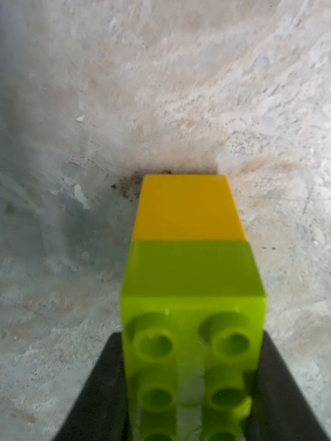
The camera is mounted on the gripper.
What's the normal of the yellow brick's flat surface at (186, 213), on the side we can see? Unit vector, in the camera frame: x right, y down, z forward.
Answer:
(-0.02, -0.83, -0.55)
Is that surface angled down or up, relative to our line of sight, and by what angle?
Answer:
58° up.
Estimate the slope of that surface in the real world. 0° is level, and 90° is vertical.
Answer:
89°.
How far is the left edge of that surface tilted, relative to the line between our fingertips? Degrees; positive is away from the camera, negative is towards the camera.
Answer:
-1
